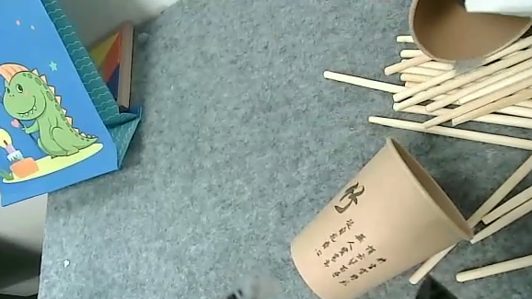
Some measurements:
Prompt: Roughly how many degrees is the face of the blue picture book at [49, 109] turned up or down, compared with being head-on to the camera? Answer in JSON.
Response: {"direction": "down", "degrees": 17}

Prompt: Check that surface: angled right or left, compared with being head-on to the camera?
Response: Left

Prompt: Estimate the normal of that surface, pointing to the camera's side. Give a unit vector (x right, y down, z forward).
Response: (-0.26, 0.27, -0.93)

